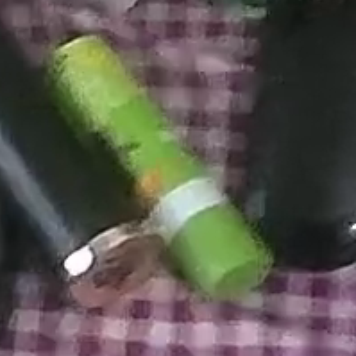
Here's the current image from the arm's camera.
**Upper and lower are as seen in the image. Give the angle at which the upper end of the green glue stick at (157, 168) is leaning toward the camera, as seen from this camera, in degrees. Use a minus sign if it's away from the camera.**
-27

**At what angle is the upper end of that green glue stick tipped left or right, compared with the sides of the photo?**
left by 36°

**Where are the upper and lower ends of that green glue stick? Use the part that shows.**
(66, 41) and (251, 293)

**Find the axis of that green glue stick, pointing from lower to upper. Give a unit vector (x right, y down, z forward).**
x=-0.54, y=-0.72, z=0.43

